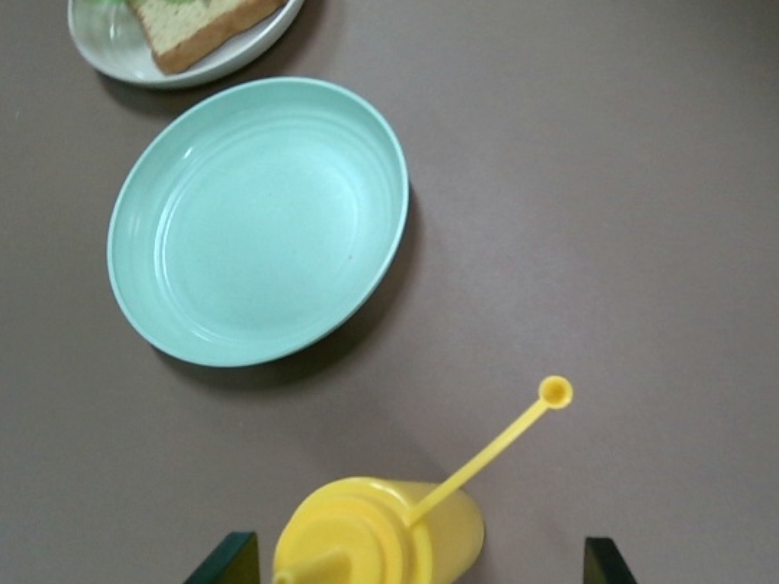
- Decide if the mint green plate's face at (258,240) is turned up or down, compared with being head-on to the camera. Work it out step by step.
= Normal (right, down, forward): [-0.27, -0.38, -0.89]
Result: Up
